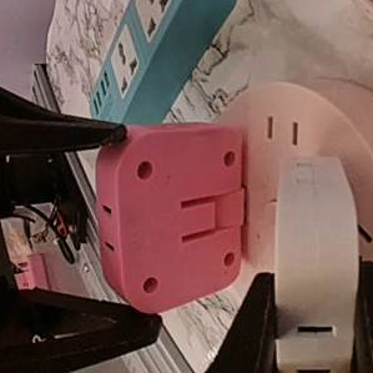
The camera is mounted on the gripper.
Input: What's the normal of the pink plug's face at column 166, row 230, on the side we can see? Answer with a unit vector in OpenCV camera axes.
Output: (0.61, 0.20, -0.77)
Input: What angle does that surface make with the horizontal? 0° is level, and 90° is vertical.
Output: 83°.
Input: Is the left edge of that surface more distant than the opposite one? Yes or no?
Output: No.
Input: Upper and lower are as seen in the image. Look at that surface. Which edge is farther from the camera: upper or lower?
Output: The lower edge.
